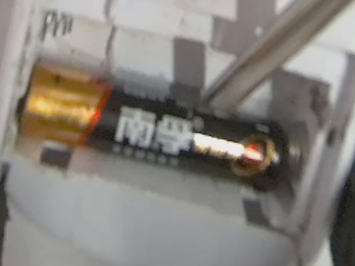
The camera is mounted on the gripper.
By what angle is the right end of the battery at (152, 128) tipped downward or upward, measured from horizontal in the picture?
16 deg down.
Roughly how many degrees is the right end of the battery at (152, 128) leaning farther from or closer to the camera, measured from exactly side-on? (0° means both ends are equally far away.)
12 deg farther.
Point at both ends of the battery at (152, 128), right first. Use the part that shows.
(289, 167) and (23, 91)
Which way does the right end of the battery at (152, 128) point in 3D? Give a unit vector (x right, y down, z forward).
(0.95, 0.21, 0.23)
